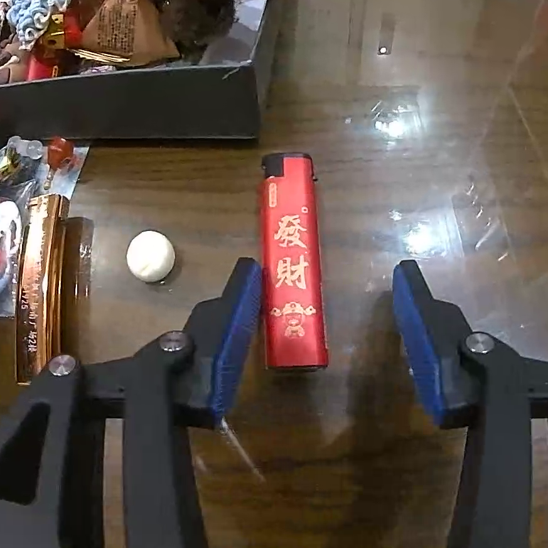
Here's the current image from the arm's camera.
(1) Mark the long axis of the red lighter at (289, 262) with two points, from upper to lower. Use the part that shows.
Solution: (285, 153) and (296, 370)
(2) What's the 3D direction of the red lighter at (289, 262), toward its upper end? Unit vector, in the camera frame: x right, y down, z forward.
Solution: [-0.03, -0.94, 0.34]
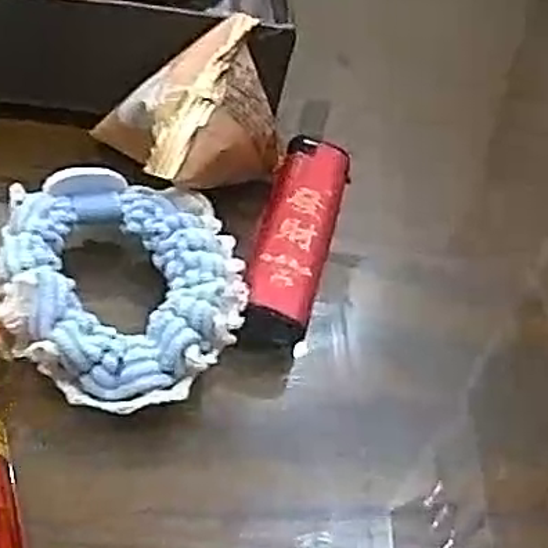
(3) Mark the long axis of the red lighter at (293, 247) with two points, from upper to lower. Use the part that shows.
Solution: (320, 140) and (262, 353)
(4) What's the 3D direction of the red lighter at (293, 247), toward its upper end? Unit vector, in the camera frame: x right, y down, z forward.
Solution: [0.20, -0.65, 0.73]
